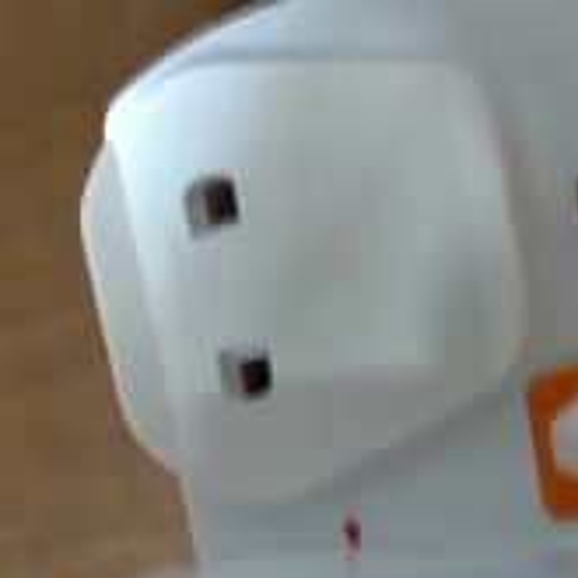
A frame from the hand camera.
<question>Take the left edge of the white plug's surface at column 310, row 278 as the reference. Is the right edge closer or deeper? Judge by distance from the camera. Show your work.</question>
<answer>Normal (right, down, forward): [-0.34, 0.02, -0.94]
Result: Closer.</answer>
